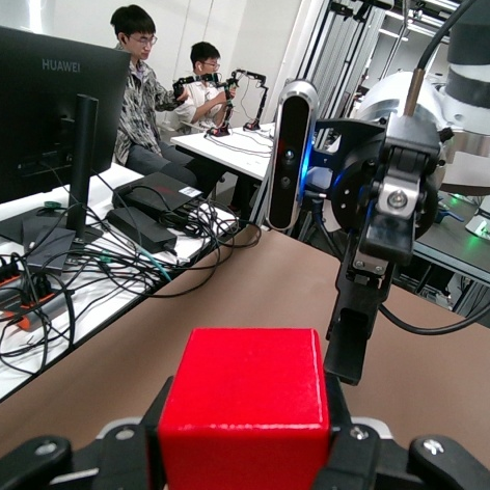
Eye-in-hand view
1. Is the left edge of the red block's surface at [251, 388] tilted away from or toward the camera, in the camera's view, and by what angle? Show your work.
Normal (right, down, forward): (-0.02, -0.90, -0.43)
Result: 2 degrees away from the camera.
